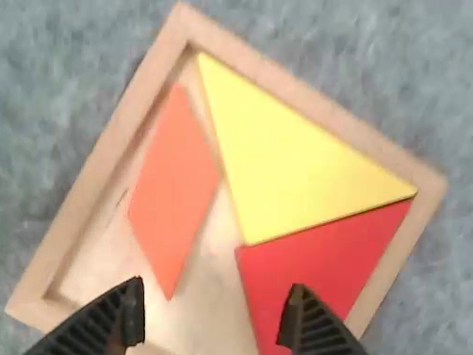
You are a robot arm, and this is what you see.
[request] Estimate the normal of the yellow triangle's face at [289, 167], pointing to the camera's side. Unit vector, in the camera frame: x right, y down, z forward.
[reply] x=0.27, y=-0.08, z=-0.96
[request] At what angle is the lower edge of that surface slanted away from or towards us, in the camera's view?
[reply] Towards by 6 degrees.
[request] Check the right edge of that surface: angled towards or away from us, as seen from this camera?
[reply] Away.
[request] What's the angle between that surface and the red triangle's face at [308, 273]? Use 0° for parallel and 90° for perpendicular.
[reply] 1 degree.
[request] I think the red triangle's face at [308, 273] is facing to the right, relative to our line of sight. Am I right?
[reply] Yes.
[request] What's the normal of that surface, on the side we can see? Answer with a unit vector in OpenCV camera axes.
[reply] x=0.27, y=-0.06, z=-0.96
